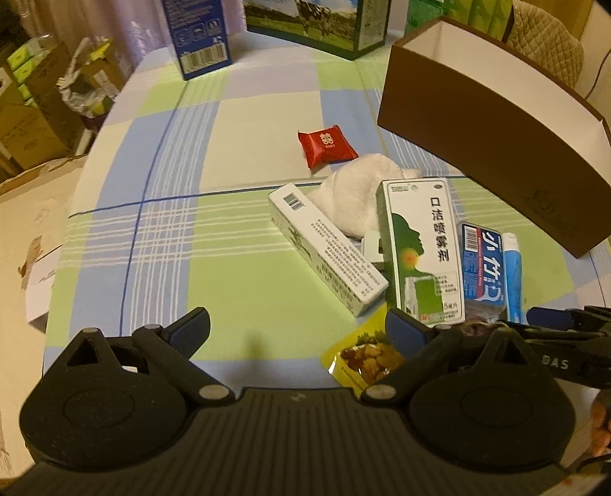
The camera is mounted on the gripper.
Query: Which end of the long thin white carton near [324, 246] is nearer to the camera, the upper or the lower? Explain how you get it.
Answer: Ends: upper [274, 189]; lower [374, 304]
Axis, lower to upper (right, down, forward): [-0.60, -0.72, 0.36]
Result: lower
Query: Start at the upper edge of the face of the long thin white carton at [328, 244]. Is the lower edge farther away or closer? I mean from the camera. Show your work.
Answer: Normal (right, down, forward): [-0.03, -0.45, -0.89]
Result: closer
